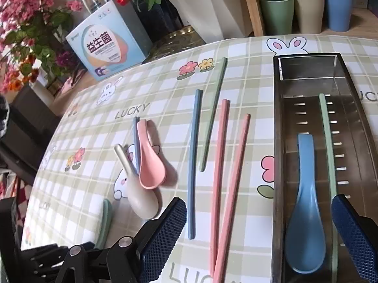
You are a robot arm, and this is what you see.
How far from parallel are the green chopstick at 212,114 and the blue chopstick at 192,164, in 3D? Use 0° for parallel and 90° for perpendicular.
8°.
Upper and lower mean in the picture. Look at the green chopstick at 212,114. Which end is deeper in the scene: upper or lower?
The upper end.
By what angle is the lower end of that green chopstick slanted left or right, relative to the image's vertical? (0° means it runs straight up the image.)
12° left.
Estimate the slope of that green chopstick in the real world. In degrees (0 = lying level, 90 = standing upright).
0°.
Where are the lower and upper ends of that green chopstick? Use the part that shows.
202,171 and 225,57
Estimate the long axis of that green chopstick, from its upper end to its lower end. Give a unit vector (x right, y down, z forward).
[-0.20, 0.83, -0.52]
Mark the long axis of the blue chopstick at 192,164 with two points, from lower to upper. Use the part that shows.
191,239 and 199,89
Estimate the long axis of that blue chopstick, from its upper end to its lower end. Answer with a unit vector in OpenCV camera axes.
[-0.08, 0.81, -0.58]
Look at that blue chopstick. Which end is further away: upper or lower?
The upper end.
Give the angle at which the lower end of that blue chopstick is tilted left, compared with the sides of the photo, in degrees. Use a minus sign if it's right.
3
